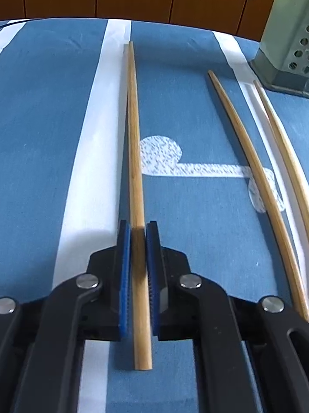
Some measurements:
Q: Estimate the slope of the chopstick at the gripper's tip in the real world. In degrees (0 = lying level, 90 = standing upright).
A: 1°.
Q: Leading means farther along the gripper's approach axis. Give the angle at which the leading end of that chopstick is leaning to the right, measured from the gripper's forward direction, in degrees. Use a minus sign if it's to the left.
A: -2
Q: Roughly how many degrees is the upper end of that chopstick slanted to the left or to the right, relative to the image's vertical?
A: 2° to the left.
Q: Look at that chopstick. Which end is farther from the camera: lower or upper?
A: The upper end.
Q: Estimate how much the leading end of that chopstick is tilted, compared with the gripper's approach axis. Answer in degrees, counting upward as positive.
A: 35
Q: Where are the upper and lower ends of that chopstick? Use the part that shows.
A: (130,41) and (143,370)
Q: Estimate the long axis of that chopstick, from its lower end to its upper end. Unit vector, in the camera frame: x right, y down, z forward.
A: x=-0.07, y=-0.86, z=0.50
